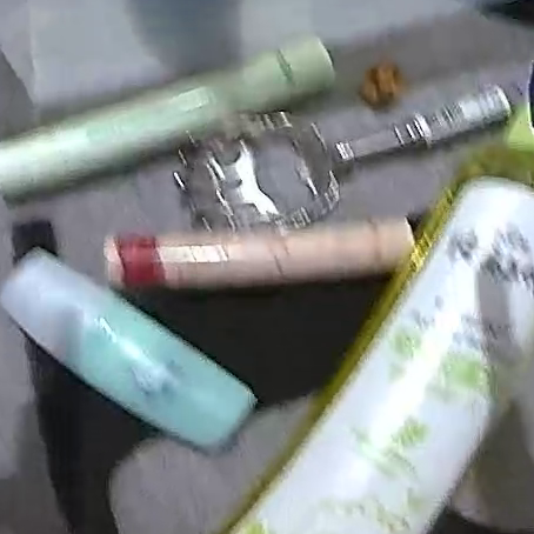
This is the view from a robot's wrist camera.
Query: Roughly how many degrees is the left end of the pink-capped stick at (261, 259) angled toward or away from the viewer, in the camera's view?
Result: Toward the viewer by 4 degrees.
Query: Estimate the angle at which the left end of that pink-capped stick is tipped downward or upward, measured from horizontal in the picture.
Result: Downward by 4 degrees.
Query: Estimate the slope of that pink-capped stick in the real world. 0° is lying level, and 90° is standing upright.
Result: 0 degrees.
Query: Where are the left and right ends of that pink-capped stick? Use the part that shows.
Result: (106, 264) and (414, 243)
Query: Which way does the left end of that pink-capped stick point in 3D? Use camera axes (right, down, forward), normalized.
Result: [-0.99, 0.07, -0.07]
